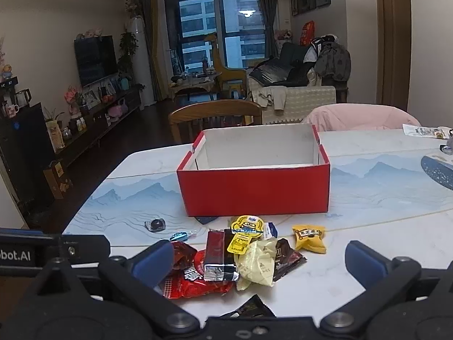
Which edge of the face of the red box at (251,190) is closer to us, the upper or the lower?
Upper
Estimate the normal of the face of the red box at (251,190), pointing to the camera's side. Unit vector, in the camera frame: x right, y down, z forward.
[-0.15, 0.54, -0.83]
